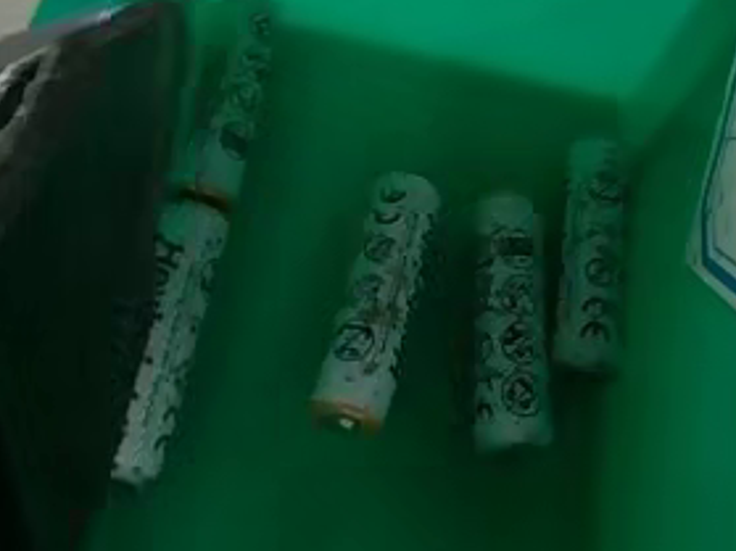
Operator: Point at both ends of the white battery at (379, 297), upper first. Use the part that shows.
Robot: (413, 175) and (343, 428)
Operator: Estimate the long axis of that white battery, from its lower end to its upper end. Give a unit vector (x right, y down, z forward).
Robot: [0.25, -0.86, 0.44]
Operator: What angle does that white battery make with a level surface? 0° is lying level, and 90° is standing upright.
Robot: 6°
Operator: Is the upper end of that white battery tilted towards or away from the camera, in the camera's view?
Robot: away
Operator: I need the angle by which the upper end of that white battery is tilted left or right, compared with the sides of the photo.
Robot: 15° right
